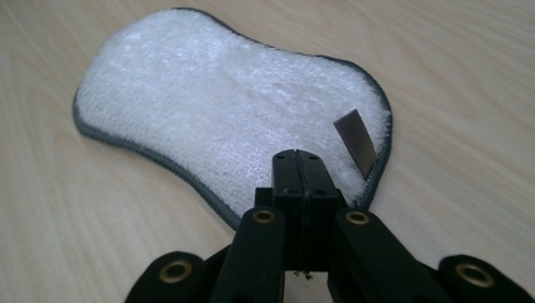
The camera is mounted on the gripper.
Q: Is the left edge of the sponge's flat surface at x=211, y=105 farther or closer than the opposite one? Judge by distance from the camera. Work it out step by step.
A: Normal (right, down, forward): (-0.08, -0.37, -0.93)
Result: Farther.
